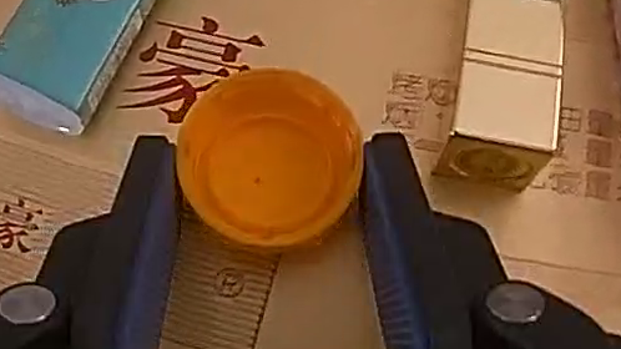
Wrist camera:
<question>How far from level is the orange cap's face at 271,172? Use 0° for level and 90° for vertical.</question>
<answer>15°</answer>
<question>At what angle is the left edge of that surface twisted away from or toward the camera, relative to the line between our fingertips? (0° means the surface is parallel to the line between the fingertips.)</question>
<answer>Toward by 1°</answer>
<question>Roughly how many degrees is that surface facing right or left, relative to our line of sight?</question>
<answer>Right by 1°</answer>
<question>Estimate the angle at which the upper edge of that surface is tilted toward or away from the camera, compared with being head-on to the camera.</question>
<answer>Away by 6°</answer>
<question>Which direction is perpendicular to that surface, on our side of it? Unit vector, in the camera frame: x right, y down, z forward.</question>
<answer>x=0.07, y=-0.10, z=-0.99</answer>
